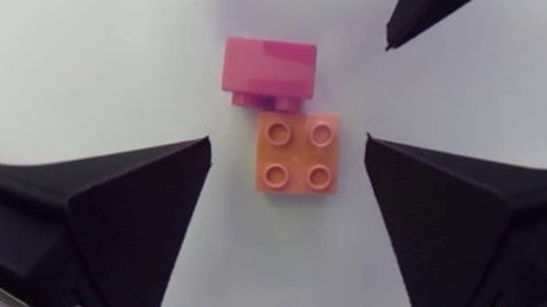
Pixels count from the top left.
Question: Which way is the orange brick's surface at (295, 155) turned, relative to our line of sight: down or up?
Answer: Down

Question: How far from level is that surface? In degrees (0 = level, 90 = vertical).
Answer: 1 deg

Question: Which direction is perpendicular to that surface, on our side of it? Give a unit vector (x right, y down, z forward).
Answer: x=0.00, y=0.16, z=-0.99

